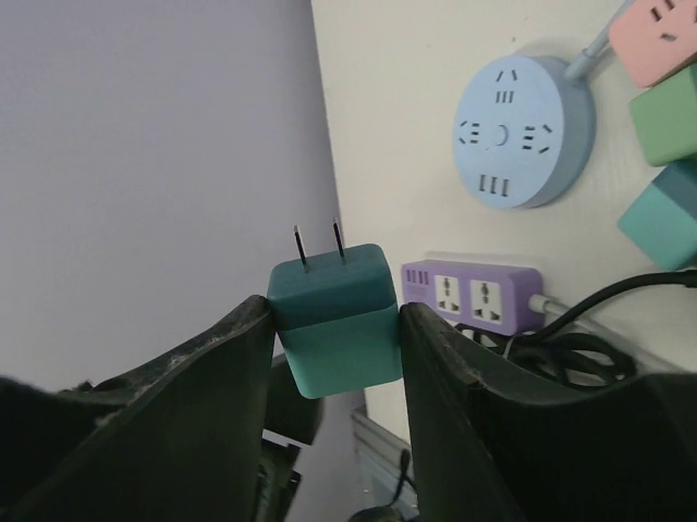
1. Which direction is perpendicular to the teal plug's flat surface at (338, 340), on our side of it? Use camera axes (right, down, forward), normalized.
x=0.02, y=0.45, z=-0.89
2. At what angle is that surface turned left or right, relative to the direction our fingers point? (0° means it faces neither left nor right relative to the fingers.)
1 degree right
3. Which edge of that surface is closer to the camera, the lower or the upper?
the upper edge
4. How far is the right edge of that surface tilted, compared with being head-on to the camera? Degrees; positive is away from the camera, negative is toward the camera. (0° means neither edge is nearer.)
0
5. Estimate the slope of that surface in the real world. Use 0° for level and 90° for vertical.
66 degrees
